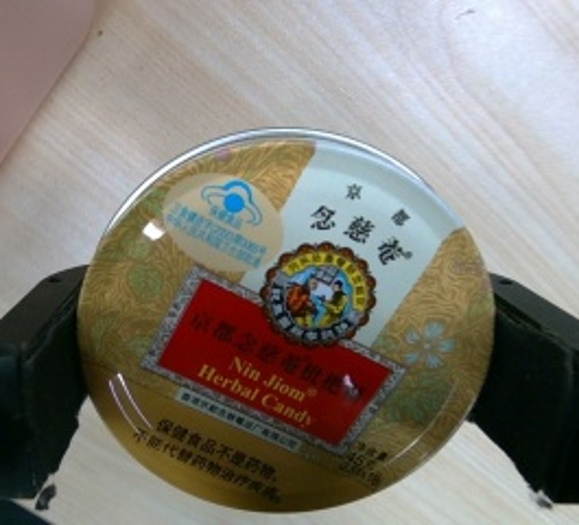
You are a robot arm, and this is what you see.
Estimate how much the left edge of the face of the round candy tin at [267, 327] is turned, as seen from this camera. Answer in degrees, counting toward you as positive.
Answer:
3
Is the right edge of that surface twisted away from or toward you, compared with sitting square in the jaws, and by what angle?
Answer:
toward me by 2°
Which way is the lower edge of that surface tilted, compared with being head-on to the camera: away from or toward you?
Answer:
away from me
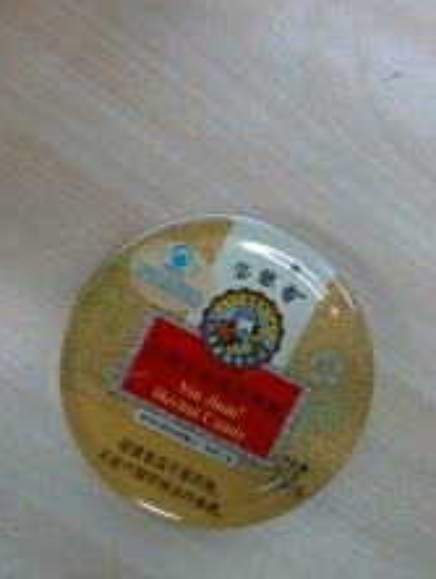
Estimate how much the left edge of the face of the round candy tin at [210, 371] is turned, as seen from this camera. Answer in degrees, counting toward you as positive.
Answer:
3
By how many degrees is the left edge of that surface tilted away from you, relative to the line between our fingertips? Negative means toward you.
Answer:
-1
